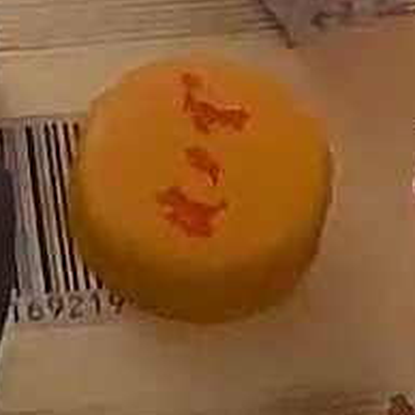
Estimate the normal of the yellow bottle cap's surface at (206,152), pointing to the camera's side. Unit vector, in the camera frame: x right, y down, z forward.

(0.11, -0.41, -0.91)

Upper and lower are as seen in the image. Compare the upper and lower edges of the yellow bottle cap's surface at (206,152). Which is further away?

The upper edge

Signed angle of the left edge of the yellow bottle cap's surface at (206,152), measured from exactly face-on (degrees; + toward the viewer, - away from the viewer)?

7

